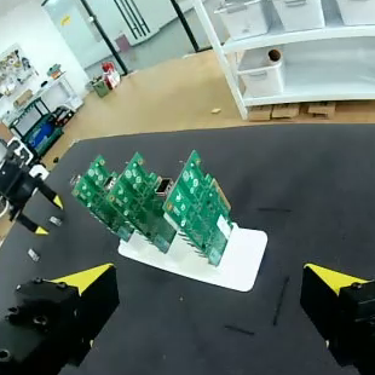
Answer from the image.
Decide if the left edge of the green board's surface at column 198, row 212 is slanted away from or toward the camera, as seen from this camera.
Toward.
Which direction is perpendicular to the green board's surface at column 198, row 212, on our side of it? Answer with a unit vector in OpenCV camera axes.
(0.79, 0.06, -0.61)
